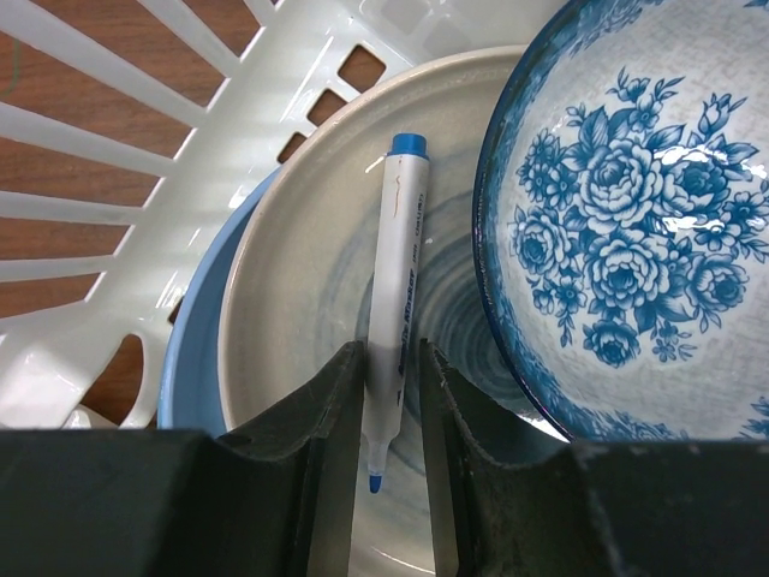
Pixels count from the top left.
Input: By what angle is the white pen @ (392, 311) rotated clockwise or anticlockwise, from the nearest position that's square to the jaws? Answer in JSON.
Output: {"direction": "clockwise", "degrees": 8}
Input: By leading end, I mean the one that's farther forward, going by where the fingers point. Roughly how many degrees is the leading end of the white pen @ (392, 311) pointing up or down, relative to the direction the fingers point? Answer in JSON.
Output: {"direction": "up", "degrees": 47}
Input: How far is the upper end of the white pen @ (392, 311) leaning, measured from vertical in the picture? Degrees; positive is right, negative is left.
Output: 6
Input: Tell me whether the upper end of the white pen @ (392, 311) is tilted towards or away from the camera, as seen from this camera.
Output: Towards
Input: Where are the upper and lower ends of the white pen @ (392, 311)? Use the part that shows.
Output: (409, 133) and (374, 492)
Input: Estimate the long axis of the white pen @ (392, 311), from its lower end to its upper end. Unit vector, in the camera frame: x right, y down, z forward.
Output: x=0.10, y=-0.99, z=-0.12
